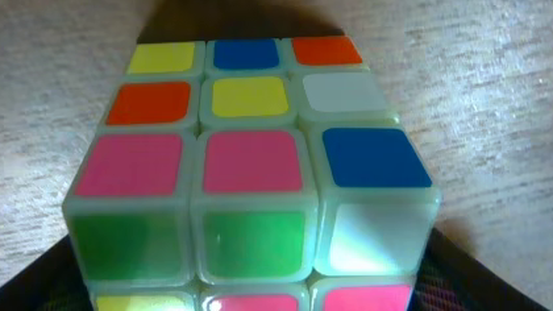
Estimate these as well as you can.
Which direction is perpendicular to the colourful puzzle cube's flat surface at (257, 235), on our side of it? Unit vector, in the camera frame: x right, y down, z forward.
x=0.05, y=0.62, z=-0.78
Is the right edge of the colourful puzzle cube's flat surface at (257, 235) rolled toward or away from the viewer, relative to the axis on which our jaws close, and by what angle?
Away by 1°.
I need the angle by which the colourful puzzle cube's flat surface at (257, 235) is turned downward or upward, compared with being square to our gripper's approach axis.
Down by 2°.
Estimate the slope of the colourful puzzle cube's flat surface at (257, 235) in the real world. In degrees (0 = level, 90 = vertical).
3°.
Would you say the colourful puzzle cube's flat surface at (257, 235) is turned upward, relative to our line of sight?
No.
